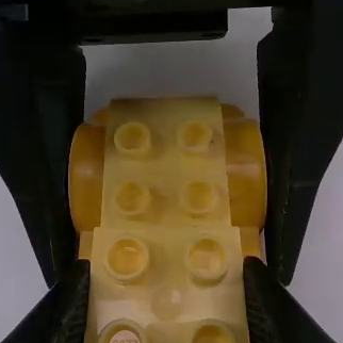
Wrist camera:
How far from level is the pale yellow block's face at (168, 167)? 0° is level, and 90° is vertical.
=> 3 degrees
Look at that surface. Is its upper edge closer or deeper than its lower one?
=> deeper
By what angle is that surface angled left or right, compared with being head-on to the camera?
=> right by 1 degree
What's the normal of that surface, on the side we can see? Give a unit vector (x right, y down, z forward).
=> [0.01, -0.44, -0.90]
